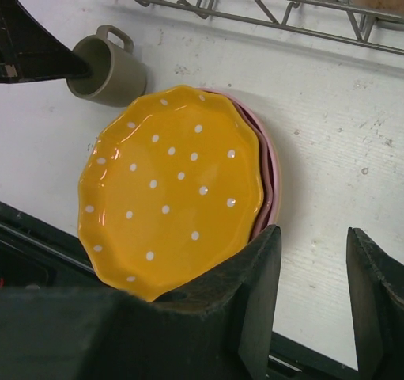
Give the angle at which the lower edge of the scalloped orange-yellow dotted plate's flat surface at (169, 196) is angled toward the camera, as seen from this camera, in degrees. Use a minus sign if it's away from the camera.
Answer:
11
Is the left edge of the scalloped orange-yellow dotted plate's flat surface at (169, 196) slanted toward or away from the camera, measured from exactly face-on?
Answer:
Away from the camera
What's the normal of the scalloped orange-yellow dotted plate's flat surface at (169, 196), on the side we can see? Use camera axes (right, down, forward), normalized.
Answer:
(-0.56, -0.16, -0.81)
